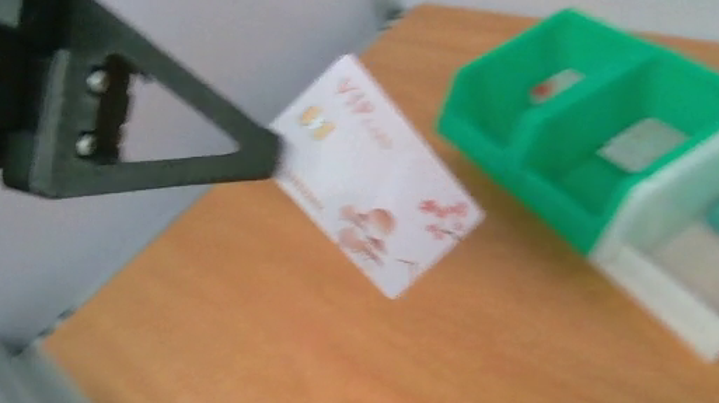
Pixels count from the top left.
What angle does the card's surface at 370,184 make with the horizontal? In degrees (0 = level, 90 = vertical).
60°
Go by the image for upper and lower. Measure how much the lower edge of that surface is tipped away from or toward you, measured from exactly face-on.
8° away from me
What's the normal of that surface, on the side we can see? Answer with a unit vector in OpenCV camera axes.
[0.02, 0.17, -0.98]
